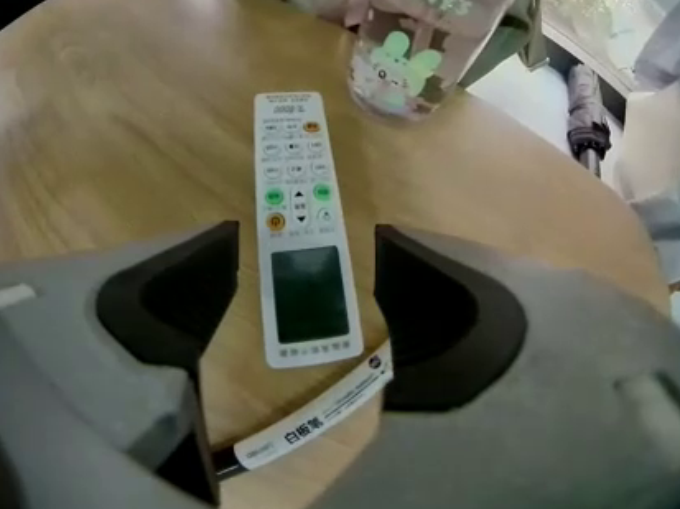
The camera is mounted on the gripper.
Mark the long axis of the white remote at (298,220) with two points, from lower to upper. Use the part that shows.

(313,365) and (287,92)

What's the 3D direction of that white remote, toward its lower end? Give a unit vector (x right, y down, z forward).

x=0.14, y=0.99, z=0.02

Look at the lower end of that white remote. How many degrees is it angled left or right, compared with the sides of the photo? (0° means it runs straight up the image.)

5° right

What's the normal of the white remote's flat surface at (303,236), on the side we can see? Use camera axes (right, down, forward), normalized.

x=0.17, y=0.00, z=-0.99

